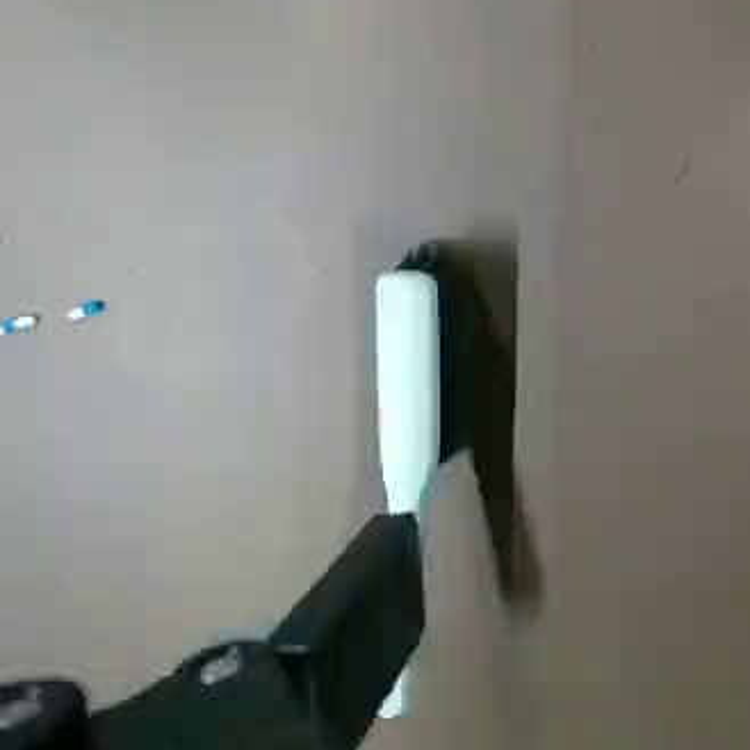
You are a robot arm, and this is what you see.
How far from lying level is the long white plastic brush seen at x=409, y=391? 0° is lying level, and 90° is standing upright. 1°
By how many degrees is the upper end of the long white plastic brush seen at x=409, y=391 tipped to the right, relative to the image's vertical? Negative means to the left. -1
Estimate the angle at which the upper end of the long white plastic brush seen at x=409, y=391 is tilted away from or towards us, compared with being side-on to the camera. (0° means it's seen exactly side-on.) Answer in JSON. {"direction": "towards", "degrees": 18}
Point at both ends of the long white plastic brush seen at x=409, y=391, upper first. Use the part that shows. x=406, y=271 and x=412, y=517
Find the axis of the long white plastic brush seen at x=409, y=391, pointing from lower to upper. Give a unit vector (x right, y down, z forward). [-0.05, -0.96, -0.29]
